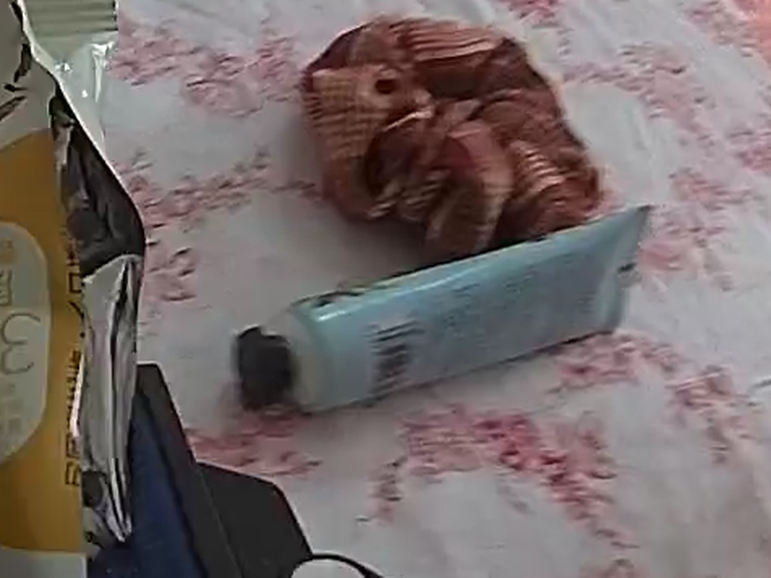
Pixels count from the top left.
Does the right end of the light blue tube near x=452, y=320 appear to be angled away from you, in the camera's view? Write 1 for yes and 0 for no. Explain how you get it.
Ends: right x=661, y=254; left x=238, y=377
Axis, left to right (right, down, forward): [0.83, -0.19, 0.53]
Result: 1

